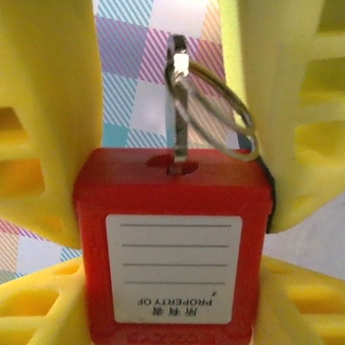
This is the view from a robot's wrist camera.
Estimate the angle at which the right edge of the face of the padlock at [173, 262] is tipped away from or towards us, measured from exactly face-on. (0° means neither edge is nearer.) 0 deg
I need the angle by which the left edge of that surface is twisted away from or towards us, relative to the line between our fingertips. away by 1 deg
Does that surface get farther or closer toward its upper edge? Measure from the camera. closer
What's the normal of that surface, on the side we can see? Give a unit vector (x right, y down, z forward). x=0.00, y=0.43, z=-0.90
